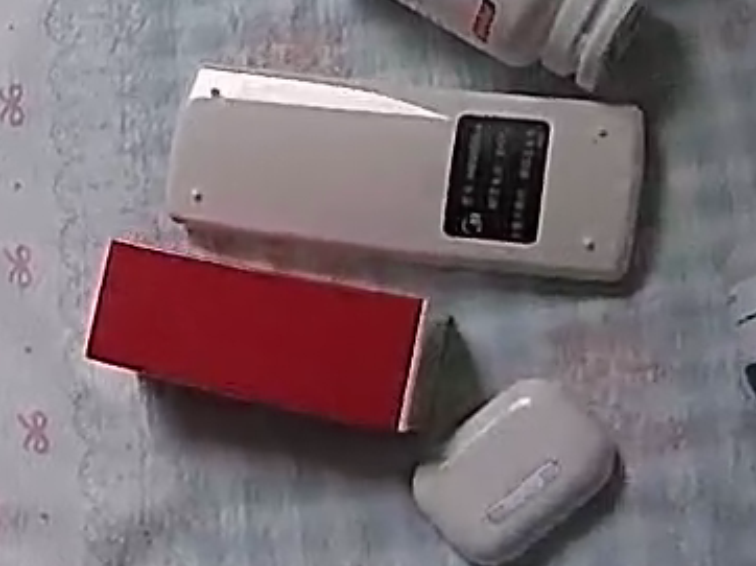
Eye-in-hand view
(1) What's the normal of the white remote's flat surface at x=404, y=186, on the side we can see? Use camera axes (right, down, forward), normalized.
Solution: x=-0.26, y=-0.04, z=-0.96
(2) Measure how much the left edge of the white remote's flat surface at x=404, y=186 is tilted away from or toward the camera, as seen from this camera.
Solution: Away from the camera by 14 degrees
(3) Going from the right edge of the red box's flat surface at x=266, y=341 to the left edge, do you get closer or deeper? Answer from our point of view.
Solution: Deeper
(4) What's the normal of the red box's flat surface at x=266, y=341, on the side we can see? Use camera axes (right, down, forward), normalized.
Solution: x=-0.20, y=-0.02, z=-0.98
